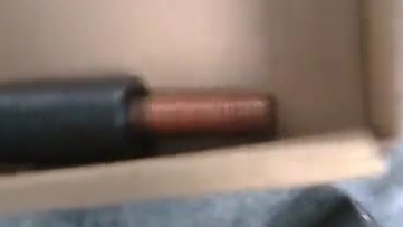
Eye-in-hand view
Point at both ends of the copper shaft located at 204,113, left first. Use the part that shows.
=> 130,116 and 275,111
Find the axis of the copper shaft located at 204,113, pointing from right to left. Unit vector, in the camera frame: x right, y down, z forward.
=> [-0.97, 0.06, 0.23]
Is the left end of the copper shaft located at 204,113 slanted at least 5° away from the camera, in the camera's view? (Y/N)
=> Y
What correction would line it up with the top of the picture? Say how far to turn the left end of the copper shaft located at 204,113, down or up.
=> Turn it 2° up
